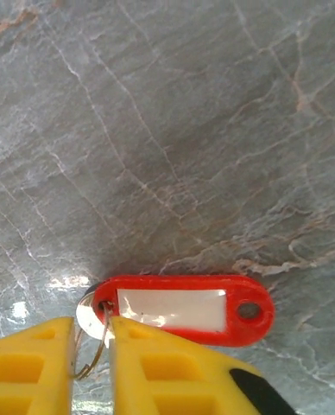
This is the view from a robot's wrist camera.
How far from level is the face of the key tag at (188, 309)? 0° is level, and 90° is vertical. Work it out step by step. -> Normal (right, down, forward): (-0.13, 0.24, -0.96)
Up: (-0.12, 0.28, -0.95)
Result: 2 degrees
